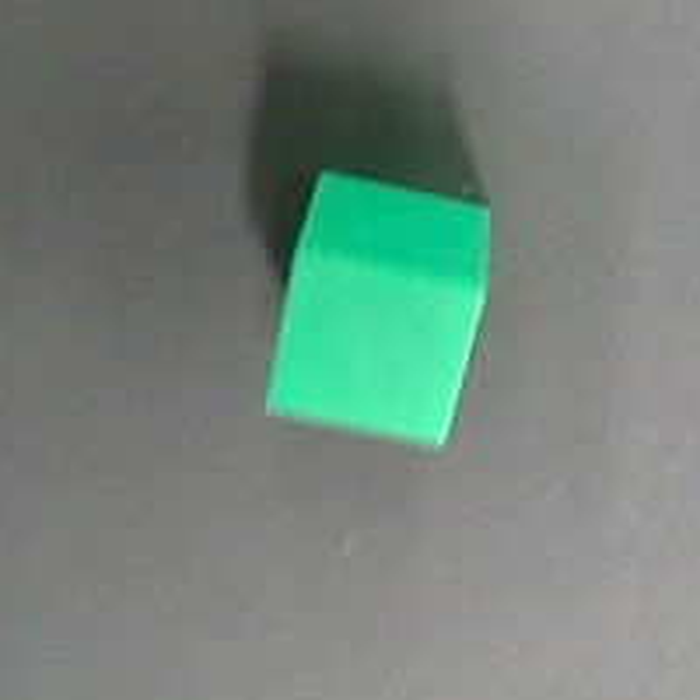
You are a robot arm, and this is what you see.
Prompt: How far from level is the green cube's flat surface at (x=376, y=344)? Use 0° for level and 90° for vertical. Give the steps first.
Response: Normal (right, down, forward): x=-0.12, y=0.43, z=-0.89
Up: x=-0.10, y=0.52, z=-0.85
Result: 6°

